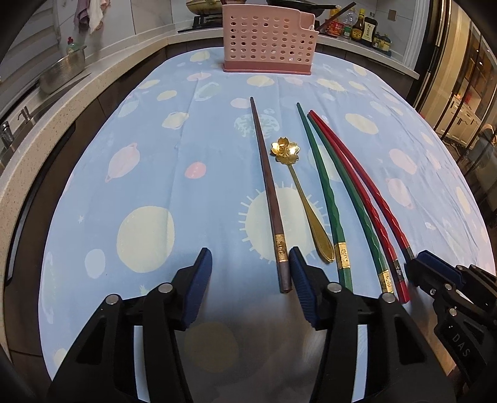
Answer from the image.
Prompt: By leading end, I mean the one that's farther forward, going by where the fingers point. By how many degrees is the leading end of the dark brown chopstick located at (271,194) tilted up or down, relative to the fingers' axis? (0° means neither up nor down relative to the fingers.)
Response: Up by 42°

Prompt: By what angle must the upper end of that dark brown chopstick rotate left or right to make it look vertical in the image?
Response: Turn it right by 11°

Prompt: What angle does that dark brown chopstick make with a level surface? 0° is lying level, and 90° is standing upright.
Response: 0°

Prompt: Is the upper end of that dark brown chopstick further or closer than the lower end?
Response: Further

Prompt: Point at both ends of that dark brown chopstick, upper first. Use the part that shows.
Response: (250,97) and (287,293)

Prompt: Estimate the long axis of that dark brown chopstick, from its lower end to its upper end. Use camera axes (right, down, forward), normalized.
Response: x=-0.09, y=-0.84, z=0.54

